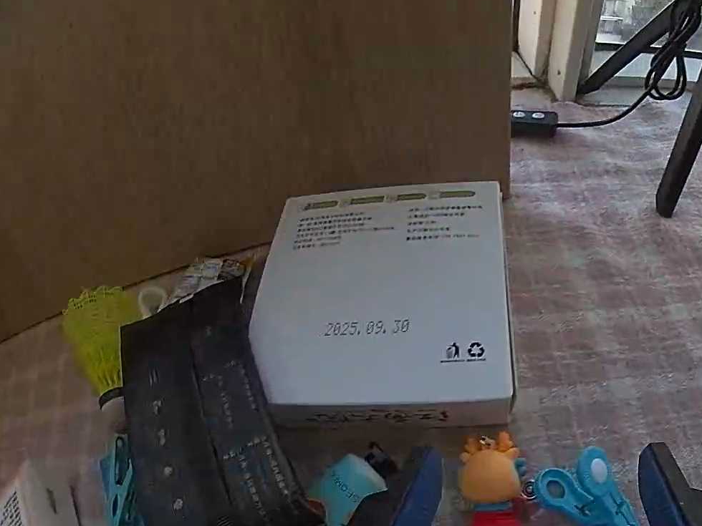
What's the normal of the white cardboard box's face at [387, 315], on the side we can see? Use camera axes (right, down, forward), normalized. [-0.25, -0.60, -0.76]
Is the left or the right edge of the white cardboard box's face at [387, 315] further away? The left edge
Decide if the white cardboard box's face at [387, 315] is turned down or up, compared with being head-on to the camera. Up
